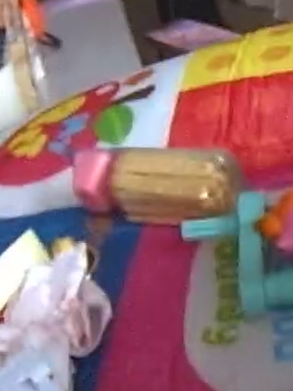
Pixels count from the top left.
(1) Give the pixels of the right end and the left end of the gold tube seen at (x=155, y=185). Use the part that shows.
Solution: (x=243, y=187) and (x=68, y=182)
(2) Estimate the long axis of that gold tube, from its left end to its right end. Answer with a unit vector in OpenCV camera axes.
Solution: (0.77, 0.03, -0.64)
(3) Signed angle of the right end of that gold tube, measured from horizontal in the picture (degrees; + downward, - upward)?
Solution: 2
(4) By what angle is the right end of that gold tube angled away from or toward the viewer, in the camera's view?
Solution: 40 deg toward
